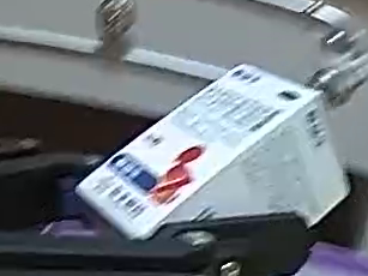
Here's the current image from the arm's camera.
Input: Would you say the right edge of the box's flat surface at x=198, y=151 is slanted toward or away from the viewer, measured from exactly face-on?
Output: Toward.
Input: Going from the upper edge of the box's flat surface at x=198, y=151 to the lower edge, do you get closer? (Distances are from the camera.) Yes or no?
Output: Yes.
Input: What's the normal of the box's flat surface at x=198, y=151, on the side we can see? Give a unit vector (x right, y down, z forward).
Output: x=-0.34, y=-0.79, z=-0.51
